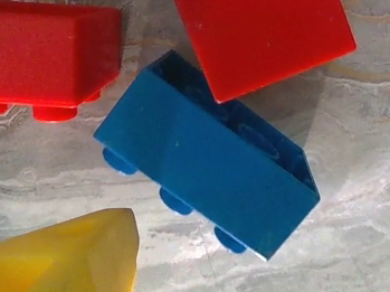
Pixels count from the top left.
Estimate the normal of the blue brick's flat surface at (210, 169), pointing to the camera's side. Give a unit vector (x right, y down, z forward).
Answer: [-0.09, 0.30, -0.95]
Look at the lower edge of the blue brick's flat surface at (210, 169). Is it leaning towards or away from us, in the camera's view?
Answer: away
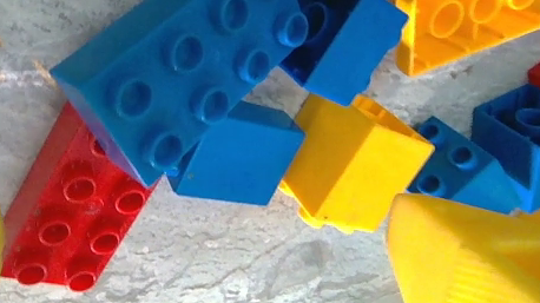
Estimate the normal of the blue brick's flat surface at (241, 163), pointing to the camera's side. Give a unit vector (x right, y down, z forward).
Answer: [0.46, 0.56, -0.69]
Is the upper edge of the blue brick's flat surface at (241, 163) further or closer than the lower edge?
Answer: closer
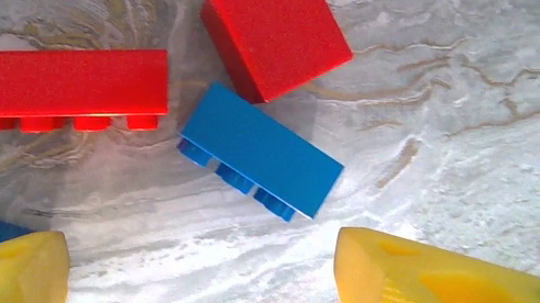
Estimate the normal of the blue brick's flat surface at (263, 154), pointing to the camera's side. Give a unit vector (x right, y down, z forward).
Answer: [0.27, 0.05, -0.96]
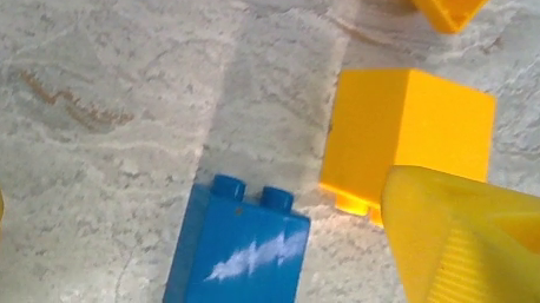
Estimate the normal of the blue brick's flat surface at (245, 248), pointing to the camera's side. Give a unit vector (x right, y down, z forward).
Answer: [0.44, 0.13, -0.89]
